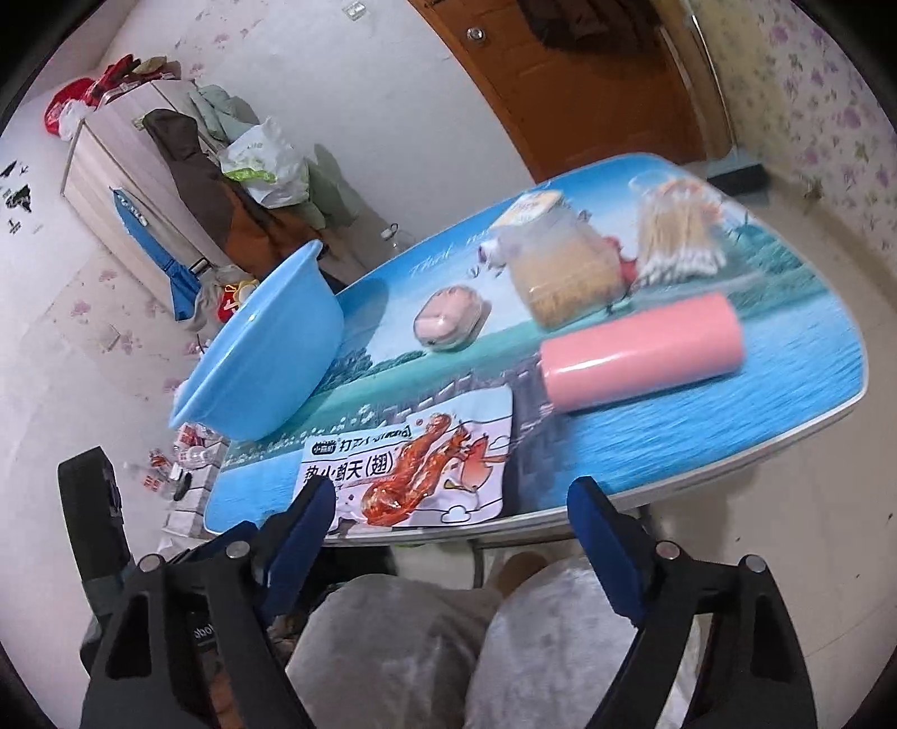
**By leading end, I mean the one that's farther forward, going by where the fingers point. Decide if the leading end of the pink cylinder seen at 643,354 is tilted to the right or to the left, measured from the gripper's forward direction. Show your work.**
Ends: left 544,383; right 740,324
Axis, right to left (right, down, forward): [-0.83, 0.29, 0.48]
Fingers: [0.00, -0.20, 0.98]
Result: left

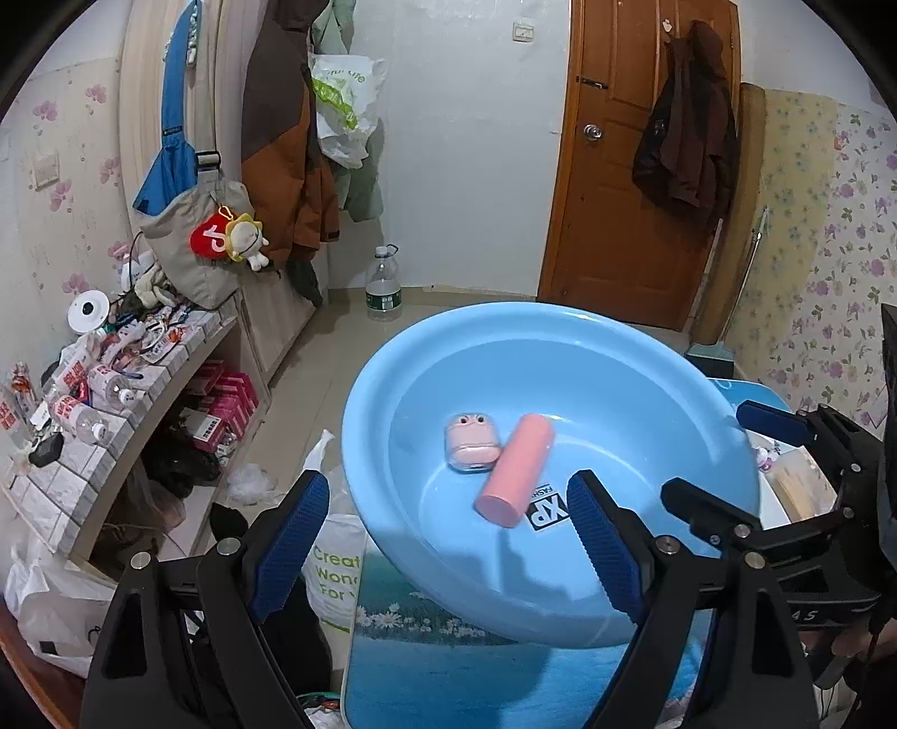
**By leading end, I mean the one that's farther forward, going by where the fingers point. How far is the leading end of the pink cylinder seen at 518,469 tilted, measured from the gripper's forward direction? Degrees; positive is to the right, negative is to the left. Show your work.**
Ends: upper 540,415; lower 495,523
Axis, lower to upper (right, down, forward): [0.43, -0.51, 0.74]
Fingers: [-0.01, -0.22, 0.98]
Result: 28

